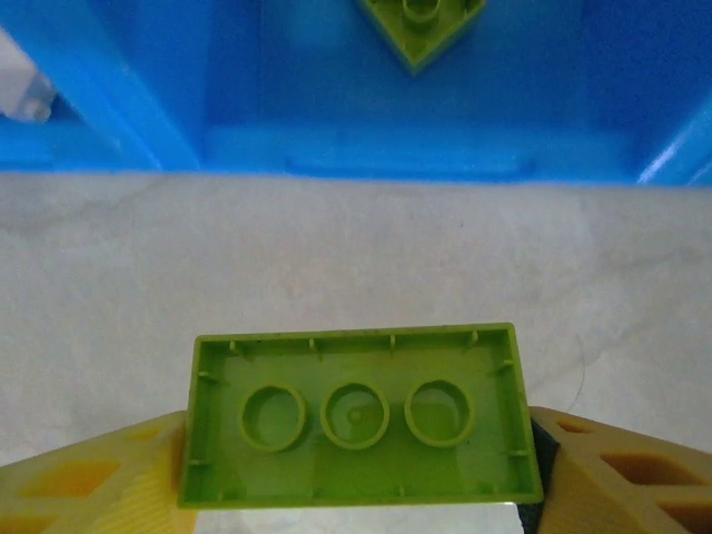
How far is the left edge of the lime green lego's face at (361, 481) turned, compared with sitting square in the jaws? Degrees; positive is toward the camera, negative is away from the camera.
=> -2
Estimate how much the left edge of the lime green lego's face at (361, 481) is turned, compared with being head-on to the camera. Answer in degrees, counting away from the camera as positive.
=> 2
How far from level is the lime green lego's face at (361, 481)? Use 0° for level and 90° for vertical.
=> 28 degrees
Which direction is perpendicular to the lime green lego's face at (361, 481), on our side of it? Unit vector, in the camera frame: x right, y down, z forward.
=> [-0.04, -0.29, -0.96]
